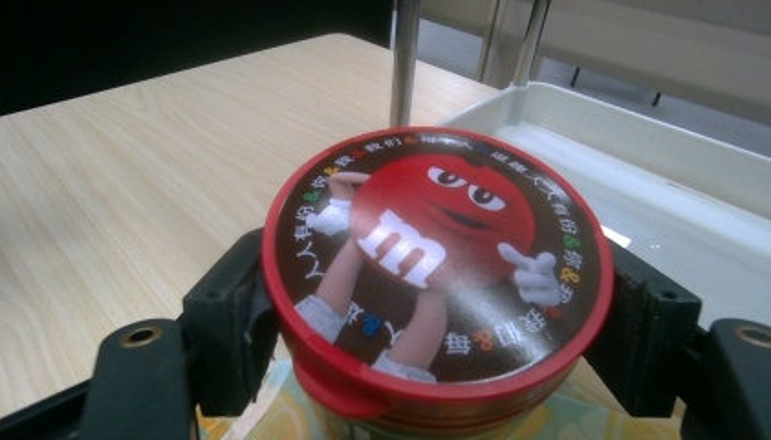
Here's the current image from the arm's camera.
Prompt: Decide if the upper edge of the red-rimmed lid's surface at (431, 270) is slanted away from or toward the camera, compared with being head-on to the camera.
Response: away from the camera

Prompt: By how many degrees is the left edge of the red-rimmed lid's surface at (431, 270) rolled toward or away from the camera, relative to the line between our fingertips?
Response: 2 deg toward the camera

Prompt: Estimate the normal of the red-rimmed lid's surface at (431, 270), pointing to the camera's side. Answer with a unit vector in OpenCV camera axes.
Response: x=0.04, y=-0.66, z=-0.75

